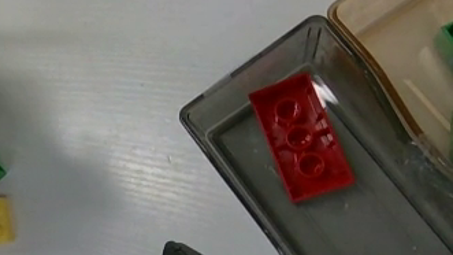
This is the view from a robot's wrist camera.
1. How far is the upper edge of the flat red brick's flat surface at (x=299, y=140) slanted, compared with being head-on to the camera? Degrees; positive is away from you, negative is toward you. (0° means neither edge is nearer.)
9
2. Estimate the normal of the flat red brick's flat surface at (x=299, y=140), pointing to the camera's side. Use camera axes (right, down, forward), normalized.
(-0.12, -0.18, -0.98)
